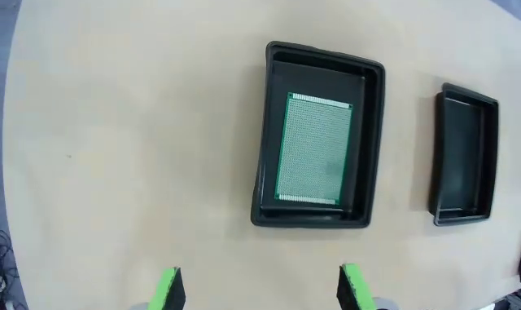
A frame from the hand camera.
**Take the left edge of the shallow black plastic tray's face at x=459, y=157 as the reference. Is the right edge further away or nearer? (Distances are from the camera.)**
Further away.

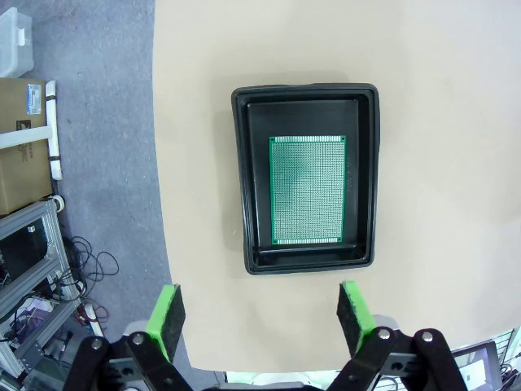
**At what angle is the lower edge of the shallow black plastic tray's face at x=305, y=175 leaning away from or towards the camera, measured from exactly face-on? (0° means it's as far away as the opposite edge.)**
12° away.

